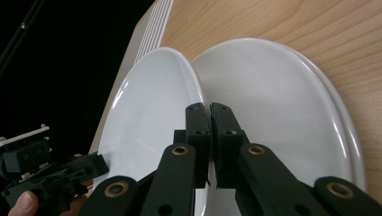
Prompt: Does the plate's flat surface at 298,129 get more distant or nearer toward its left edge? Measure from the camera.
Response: more distant

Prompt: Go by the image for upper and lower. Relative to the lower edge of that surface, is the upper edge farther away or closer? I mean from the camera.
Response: farther away

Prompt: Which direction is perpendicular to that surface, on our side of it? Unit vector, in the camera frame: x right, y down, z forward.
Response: x=-0.82, y=-0.27, z=-0.51

